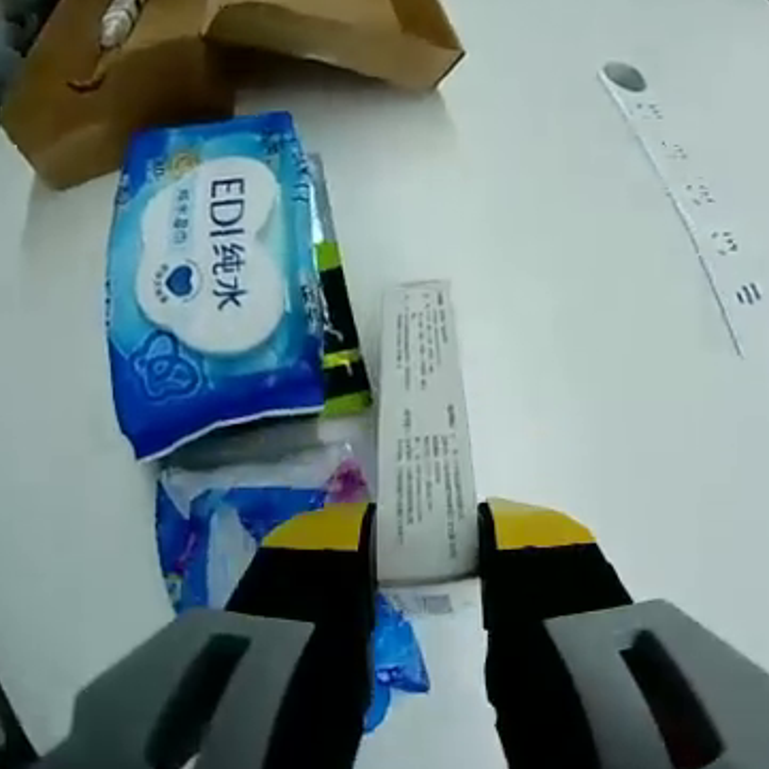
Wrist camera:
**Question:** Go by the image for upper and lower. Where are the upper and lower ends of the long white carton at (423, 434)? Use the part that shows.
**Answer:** (417, 280) and (431, 586)

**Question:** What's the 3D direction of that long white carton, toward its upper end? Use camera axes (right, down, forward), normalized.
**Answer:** x=0.03, y=-0.74, z=0.68

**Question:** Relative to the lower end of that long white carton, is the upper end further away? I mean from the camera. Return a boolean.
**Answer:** true

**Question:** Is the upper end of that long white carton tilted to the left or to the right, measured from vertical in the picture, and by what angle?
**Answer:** to the left by 3 deg

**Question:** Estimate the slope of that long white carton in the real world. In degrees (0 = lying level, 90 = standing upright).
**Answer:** 32 deg

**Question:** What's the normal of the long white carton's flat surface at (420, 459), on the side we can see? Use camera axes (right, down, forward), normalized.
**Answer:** x=-0.04, y=-0.68, z=-0.73

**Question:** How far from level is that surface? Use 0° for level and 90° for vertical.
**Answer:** 32 deg

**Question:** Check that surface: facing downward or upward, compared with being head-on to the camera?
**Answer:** upward

